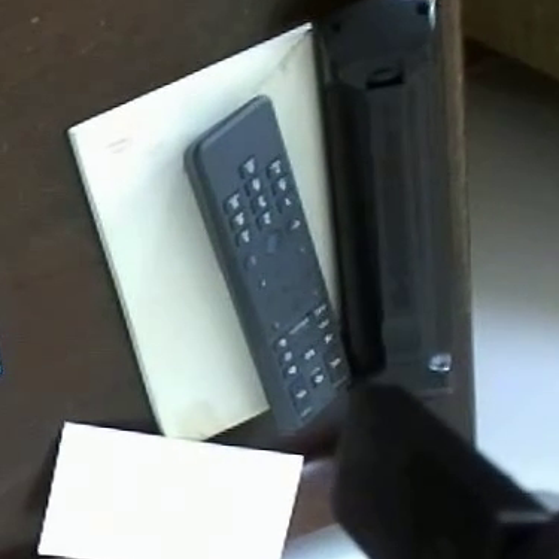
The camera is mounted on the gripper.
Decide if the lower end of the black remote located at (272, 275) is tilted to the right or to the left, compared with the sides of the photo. to the right
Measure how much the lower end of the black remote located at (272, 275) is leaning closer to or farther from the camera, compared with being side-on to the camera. farther from the camera by 38 degrees
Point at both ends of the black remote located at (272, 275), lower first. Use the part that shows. (321, 448) and (224, 106)
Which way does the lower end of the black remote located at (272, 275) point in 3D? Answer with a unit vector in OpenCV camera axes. [0.20, 0.77, 0.60]
